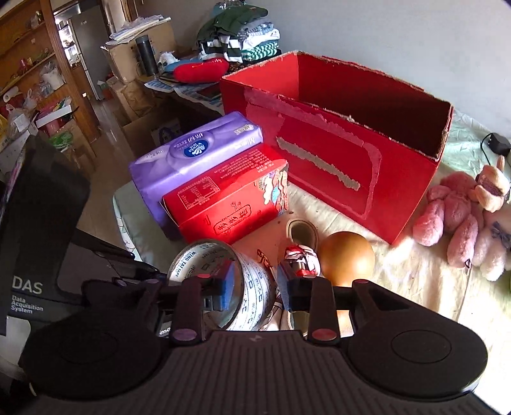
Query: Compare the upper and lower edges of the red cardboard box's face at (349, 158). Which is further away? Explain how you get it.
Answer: Normal (right, down, forward): (-0.69, 0.60, -0.41)
Result: lower
